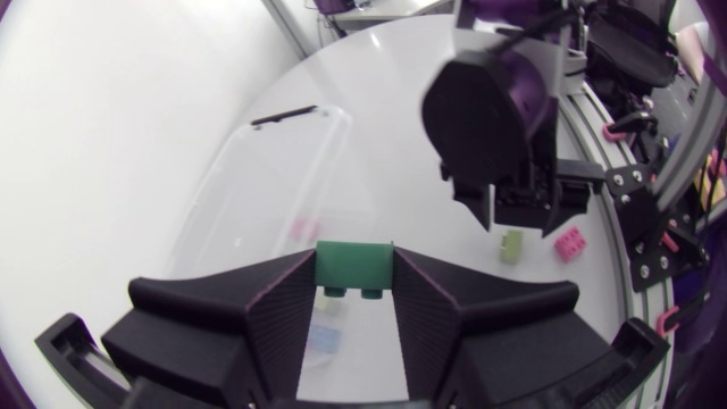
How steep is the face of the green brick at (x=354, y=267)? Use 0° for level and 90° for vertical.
31 degrees
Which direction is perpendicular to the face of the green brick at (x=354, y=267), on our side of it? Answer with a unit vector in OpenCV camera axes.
x=0.01, y=-0.18, z=-0.98
